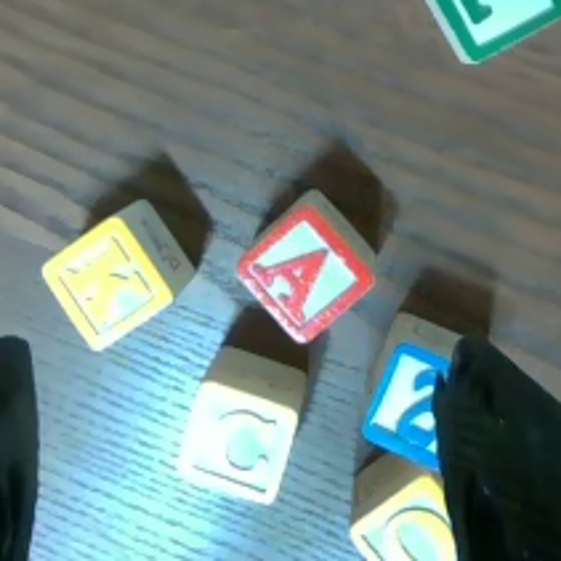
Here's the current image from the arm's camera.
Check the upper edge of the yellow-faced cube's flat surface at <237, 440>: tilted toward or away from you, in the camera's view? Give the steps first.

Normal (right, down, forward): x=-0.12, y=0.25, z=-0.96
Result: toward me

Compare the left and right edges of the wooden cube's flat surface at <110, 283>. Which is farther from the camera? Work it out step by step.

Normal (right, down, forward): x=-0.11, y=0.25, z=-0.96
Result: the left edge

